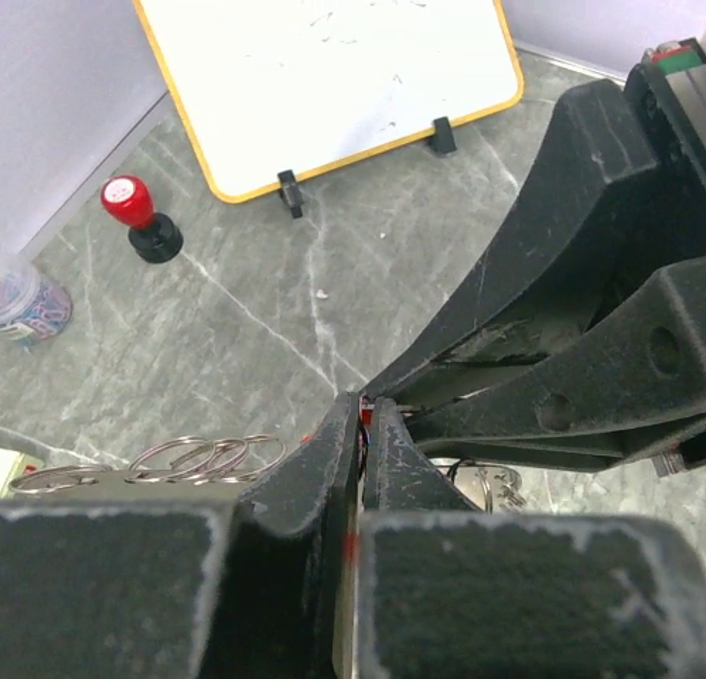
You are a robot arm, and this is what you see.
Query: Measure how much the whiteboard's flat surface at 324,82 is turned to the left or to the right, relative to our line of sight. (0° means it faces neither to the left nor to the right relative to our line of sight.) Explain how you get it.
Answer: Normal (right, down, forward): x=0.11, y=0.11, z=-0.99
Result: 4 deg to the right.
